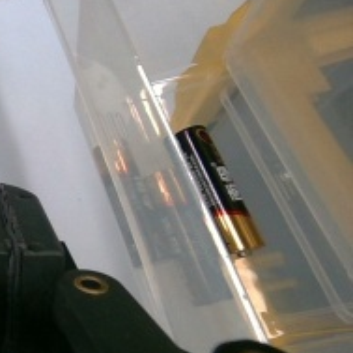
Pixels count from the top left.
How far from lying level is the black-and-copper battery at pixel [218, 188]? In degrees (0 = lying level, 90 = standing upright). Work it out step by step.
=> Ends: lower [251, 253]; upper [188, 127]
Axis, upper to lower (right, down, forward): x=0.37, y=0.90, z=-0.24
Up: x=0.31, y=-0.39, z=-0.87
Result: 2°
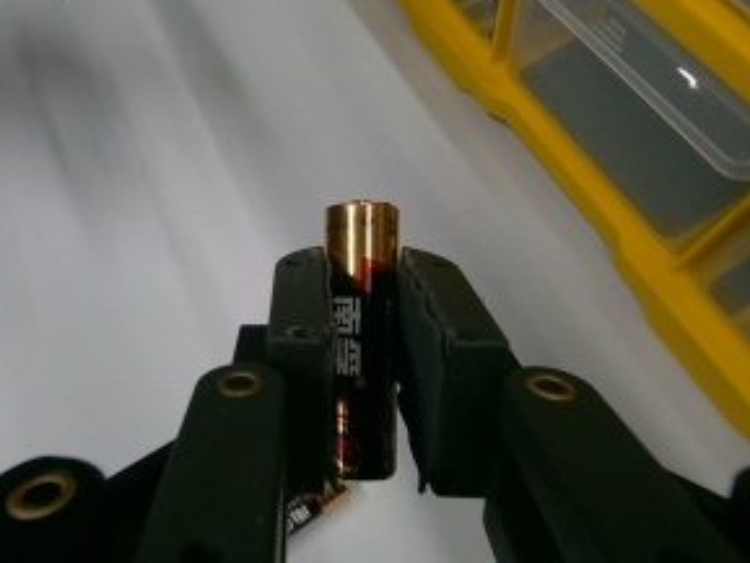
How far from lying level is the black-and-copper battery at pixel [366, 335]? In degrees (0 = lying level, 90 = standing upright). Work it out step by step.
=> Ends: upper [361, 200]; lower [371, 479]
Axis, lower to upper (right, down, forward): x=-0.04, y=-1.00, z=0.05
Up: x=-0.06, y=-0.34, z=-0.94
Result: 17°
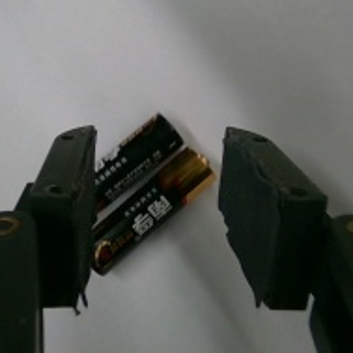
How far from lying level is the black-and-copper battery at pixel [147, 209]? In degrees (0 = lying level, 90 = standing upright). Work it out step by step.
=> Ends: right [205, 158]; left [87, 261]
Axis, left to right (right, down, forward): x=0.75, y=-0.66, z=0.06
Up: x=-0.06, y=-0.14, z=-0.99
Result: 1°
